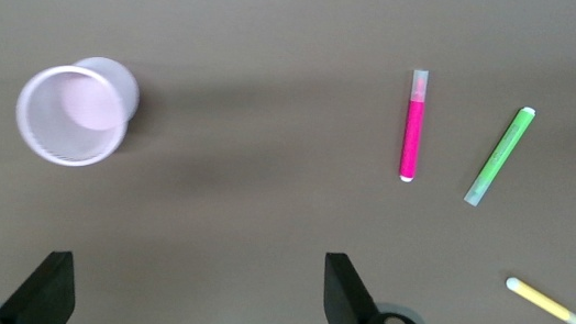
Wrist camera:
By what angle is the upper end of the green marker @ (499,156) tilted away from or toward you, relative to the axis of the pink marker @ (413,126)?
Away by 13 deg
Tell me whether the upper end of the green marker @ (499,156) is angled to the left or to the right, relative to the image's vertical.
Right
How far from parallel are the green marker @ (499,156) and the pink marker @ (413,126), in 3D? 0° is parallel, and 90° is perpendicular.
23 deg
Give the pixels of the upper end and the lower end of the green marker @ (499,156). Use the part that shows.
(530,107) and (469,203)
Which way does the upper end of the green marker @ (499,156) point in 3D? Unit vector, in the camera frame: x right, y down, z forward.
[0.47, -0.85, -0.24]
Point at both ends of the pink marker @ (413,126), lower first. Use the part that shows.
(406,181) and (421,70)
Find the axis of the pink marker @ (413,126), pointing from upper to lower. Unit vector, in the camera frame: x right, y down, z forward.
[-0.08, 0.95, 0.31]
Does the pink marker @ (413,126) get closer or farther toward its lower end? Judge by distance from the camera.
Farther
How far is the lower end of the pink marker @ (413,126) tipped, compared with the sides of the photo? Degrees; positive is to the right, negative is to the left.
-8
